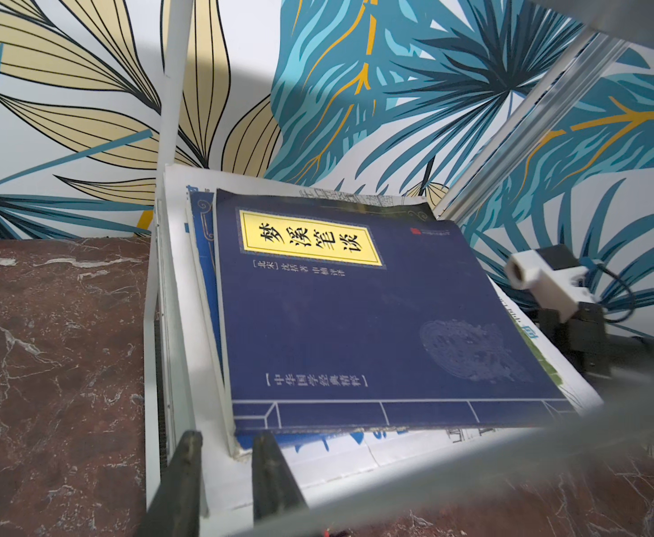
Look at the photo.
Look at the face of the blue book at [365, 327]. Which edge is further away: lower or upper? upper
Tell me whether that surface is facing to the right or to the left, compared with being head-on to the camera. right
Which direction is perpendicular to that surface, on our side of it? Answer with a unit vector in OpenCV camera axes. (0.46, -0.59, -0.66)
